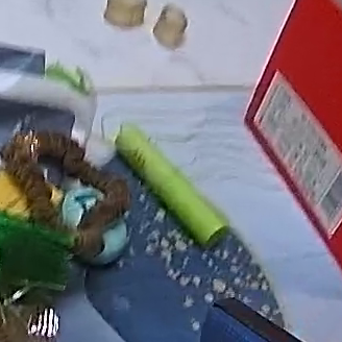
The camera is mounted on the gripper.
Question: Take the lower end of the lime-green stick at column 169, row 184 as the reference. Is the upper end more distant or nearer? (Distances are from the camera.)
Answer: More distant

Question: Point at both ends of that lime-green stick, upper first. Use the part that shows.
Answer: column 118, row 129 and column 219, row 240

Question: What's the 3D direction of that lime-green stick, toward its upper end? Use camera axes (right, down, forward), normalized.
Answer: [-0.62, -0.67, 0.42]

